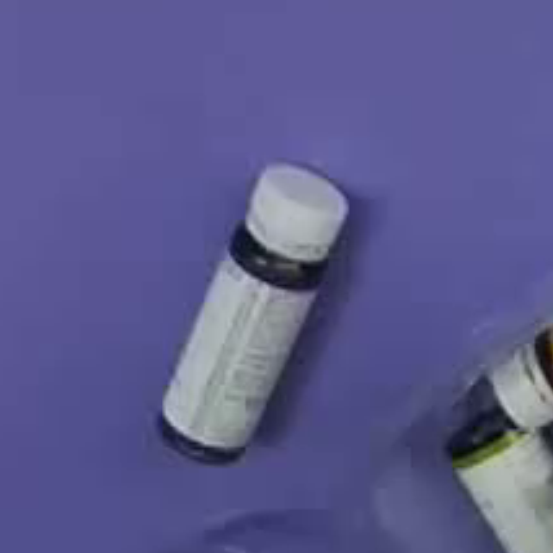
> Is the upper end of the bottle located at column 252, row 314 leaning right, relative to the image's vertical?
Yes
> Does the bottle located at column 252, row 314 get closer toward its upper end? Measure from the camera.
Yes
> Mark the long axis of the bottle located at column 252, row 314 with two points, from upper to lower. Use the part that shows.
column 310, row 170 and column 193, row 457
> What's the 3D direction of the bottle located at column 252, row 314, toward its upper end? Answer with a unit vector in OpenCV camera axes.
[0.36, -0.84, -0.41]
